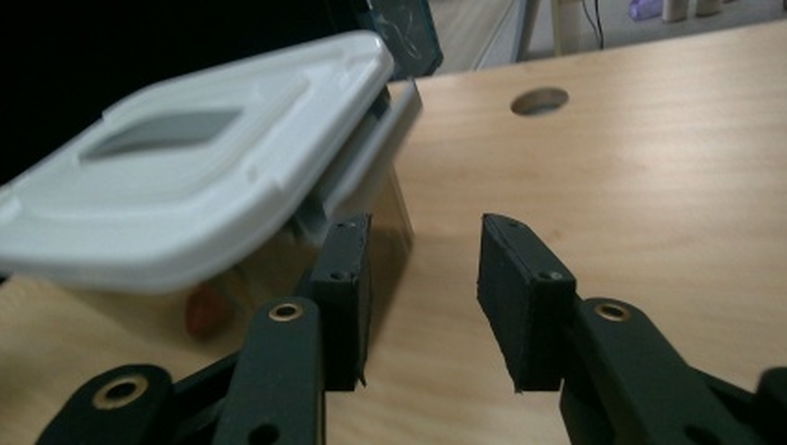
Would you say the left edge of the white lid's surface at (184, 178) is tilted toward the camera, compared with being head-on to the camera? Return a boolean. False
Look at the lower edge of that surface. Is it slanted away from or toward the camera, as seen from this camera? Toward
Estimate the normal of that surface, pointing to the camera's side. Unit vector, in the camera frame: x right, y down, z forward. [-0.31, -0.73, -0.61]
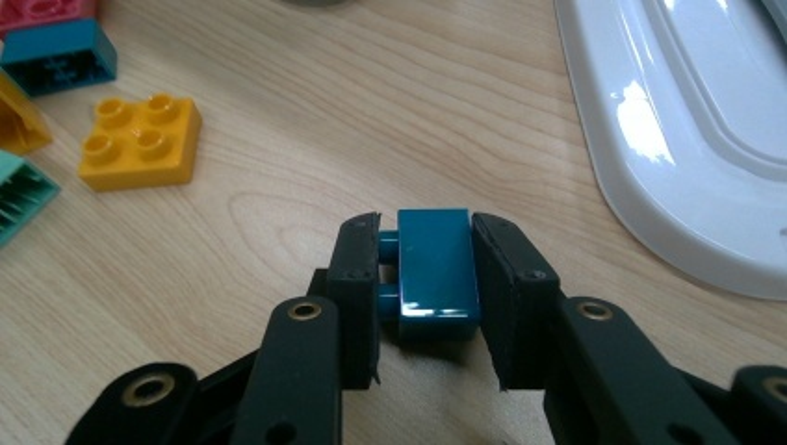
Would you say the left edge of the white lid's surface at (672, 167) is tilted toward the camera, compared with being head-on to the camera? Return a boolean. True
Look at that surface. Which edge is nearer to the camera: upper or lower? Lower
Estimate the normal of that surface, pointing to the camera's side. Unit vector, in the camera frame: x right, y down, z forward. [0.07, -0.55, -0.83]
